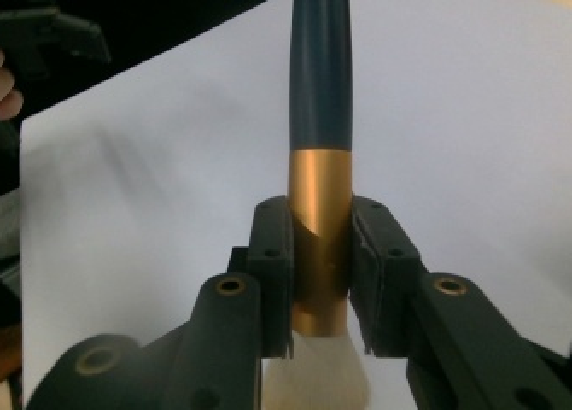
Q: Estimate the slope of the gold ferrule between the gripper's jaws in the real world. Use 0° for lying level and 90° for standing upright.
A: 39 degrees
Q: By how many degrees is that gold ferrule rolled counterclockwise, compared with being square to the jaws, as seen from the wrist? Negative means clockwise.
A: 1
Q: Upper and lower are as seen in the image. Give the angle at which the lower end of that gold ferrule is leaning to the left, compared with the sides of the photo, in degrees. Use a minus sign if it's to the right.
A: 0
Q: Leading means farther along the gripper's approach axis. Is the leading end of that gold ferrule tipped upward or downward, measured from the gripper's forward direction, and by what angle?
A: 72 degrees upward
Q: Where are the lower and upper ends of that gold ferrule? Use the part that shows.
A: column 322, row 336 and column 321, row 149
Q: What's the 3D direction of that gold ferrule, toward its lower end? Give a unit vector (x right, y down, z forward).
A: (0.00, 1.00, 0.01)
